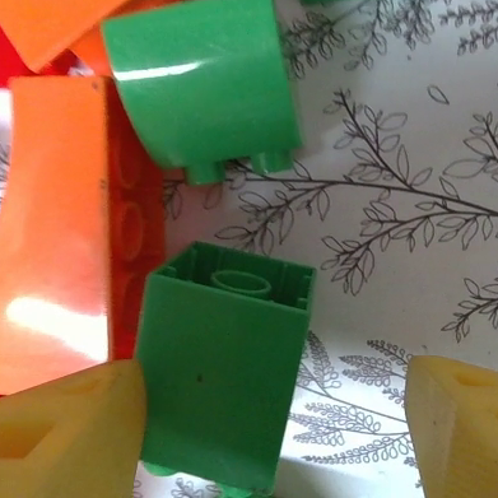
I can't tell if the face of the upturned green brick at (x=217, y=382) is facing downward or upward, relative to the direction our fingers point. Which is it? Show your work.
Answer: Normal (right, down, forward): (-0.14, 0.19, -0.97)
Fingers: (0.03, -0.52, 0.85)
Result: up
